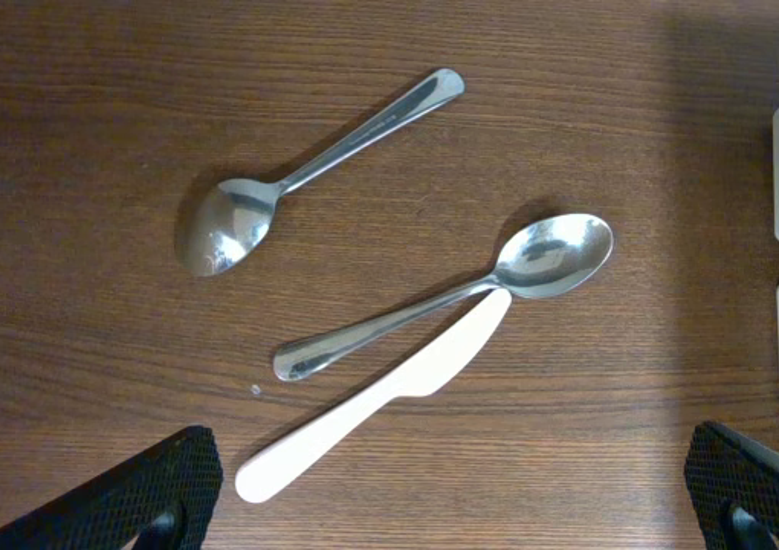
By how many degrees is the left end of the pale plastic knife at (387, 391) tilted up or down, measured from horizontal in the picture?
33° down

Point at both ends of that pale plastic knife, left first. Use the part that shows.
(236, 490) and (517, 305)

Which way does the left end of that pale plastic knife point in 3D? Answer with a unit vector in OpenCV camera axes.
[-0.84, 0.54, 0.03]

